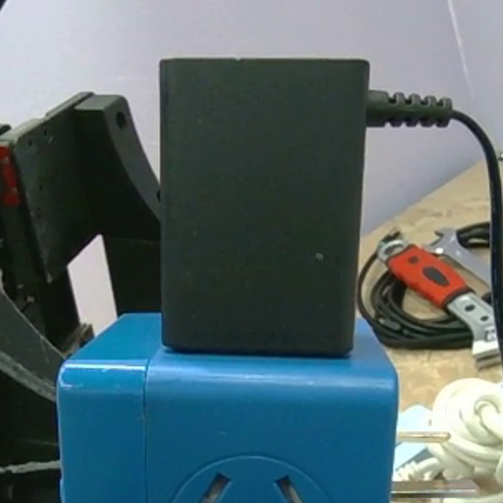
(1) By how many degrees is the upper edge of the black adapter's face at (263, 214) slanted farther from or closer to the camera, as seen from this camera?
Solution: 4 degrees farther.
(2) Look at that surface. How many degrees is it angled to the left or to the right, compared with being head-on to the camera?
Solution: 0 degrees.
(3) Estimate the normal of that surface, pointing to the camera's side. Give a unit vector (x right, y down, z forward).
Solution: x=-0.01, y=-0.02, z=-1.00
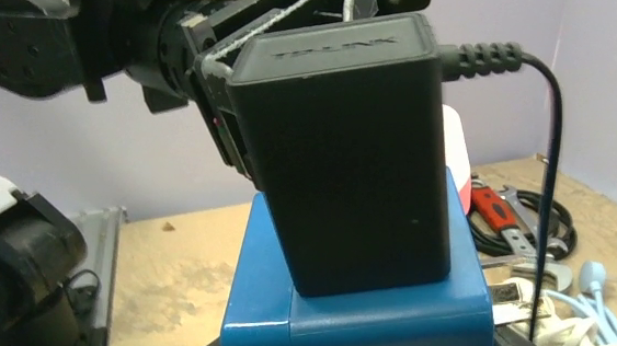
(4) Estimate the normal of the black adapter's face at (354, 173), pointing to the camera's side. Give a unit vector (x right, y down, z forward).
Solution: x=-0.07, y=0.48, z=-0.88
